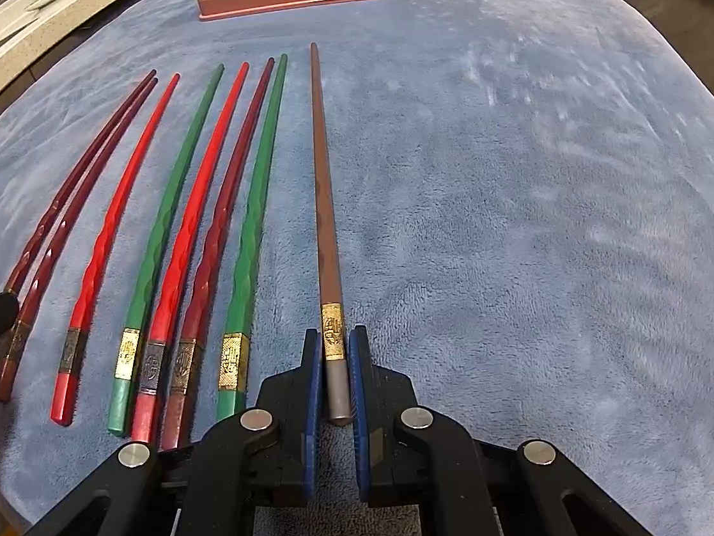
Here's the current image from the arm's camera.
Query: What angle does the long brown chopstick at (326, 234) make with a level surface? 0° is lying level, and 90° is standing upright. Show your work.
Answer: Ends: lower (340, 425); upper (314, 43)
Axis, upper to lower (right, down, forward): x=0.10, y=0.82, z=-0.56
Up: x=-0.08, y=-0.54, z=-0.84
Result: 1°
